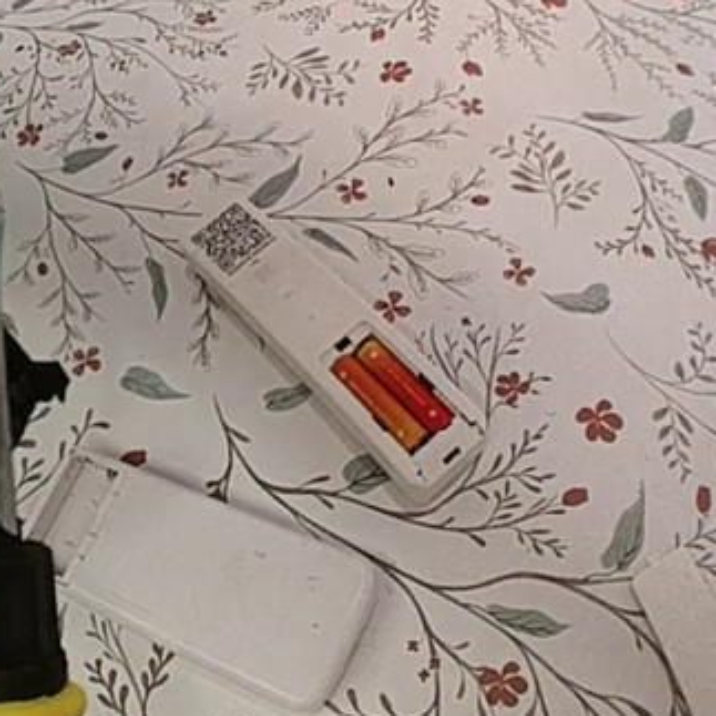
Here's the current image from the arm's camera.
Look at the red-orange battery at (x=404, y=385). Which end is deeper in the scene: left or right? The left end
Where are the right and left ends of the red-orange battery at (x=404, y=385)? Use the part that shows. (x=446, y=427) and (x=362, y=344)
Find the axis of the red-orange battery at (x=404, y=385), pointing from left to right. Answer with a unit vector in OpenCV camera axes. x=0.67, y=0.63, z=-0.40
